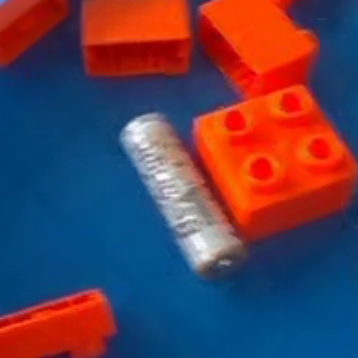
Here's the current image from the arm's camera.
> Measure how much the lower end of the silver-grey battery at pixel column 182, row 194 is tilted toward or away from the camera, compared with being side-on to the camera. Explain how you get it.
Ends: lower column 228, row 272; upper column 136, row 118
Axis, upper to lower (right, down, forward): x=0.45, y=0.76, z=-0.47
Result: 28° toward
